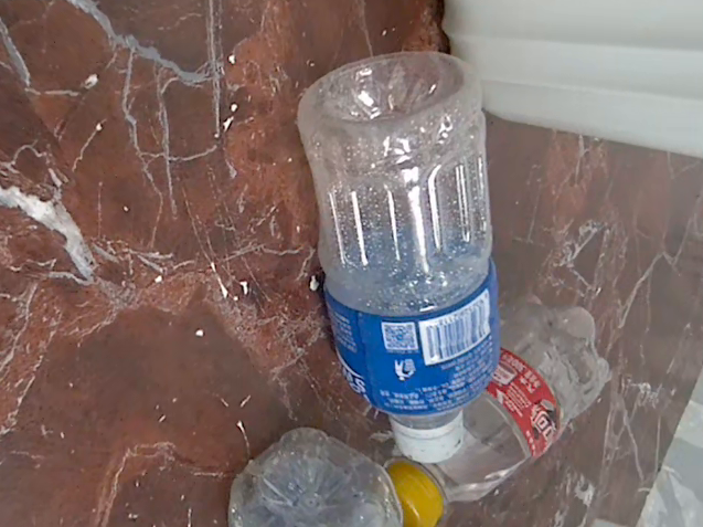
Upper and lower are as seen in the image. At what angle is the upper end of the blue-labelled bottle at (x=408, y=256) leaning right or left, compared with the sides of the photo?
3° left.
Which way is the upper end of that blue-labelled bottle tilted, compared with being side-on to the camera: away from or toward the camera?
Toward the camera.
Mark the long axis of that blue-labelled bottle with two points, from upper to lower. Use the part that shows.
(x=397, y=53) and (x=419, y=462)
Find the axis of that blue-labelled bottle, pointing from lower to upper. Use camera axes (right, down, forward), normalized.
x=-0.08, y=-0.87, z=-0.49
